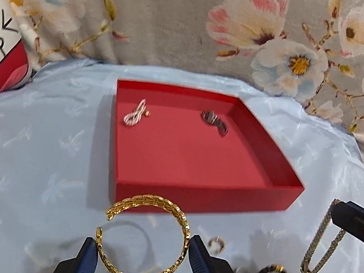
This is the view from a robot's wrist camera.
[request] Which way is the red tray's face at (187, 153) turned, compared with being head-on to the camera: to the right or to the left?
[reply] to the right
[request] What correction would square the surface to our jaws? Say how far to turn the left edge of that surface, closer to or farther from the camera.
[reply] turn it 7° farther from the camera
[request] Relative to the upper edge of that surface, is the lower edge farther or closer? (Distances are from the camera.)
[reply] closer
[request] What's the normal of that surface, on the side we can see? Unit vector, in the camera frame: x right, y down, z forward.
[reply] (0.27, -0.79, -0.56)
